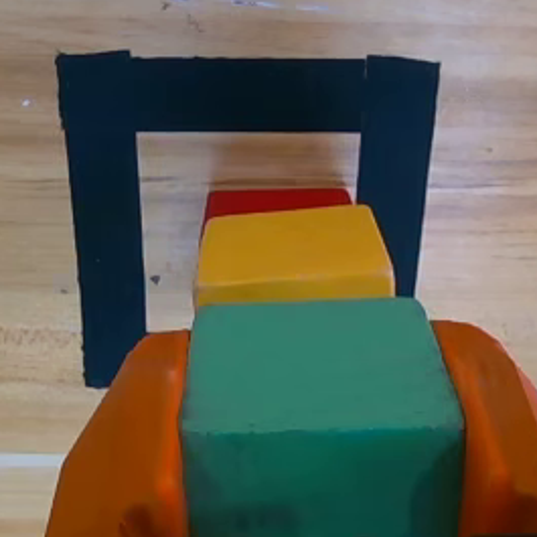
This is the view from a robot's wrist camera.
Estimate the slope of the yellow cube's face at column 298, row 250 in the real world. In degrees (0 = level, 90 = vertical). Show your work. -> Normal (right, down, forward): x=-0.06, y=-0.88, z=-0.47
Up: x=0.00, y=0.38, z=-0.92
Result: 84°.
